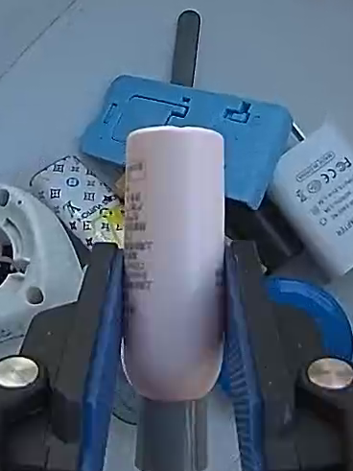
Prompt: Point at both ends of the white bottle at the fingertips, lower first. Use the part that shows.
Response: (170,401) and (181,127)

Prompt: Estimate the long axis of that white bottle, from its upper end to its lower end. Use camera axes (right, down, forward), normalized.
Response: [-0.04, 1.00, -0.01]

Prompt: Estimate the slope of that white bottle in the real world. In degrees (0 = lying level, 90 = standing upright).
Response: 10°

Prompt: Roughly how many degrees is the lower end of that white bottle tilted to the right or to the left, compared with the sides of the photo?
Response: Left by 2°

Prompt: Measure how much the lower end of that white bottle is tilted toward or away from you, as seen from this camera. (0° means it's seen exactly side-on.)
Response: Away by 3°

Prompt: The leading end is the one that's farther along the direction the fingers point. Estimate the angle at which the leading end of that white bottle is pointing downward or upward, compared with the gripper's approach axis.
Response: Up by 62°

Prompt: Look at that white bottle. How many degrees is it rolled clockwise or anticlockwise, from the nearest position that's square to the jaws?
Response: Clockwise by 2°

